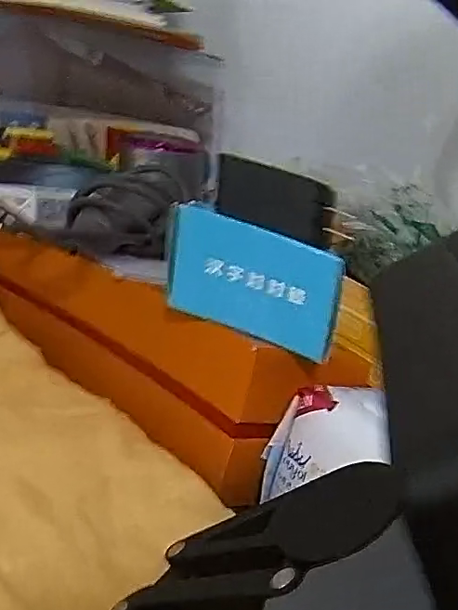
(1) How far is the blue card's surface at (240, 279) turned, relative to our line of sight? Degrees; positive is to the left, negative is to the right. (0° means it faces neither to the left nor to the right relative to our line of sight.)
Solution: 6
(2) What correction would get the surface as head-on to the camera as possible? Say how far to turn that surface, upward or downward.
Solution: Turn it upward by 4°
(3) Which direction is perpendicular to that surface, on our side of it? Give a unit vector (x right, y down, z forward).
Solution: (-0.12, 0.10, -0.99)
